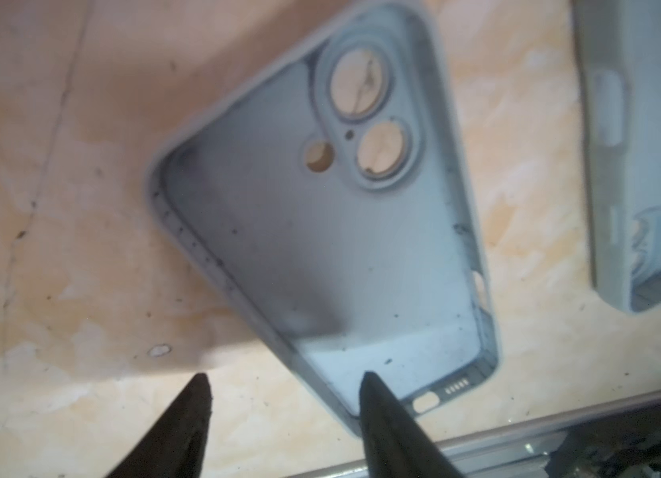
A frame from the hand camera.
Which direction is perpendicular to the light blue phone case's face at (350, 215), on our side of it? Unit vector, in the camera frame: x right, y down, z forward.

(0.30, 0.46, -0.83)

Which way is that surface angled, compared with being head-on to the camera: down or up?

down

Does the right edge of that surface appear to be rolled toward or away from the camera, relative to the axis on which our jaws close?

away from the camera

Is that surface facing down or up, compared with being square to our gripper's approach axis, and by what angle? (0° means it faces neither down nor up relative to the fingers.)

down by 1°

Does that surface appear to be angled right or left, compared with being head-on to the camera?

right

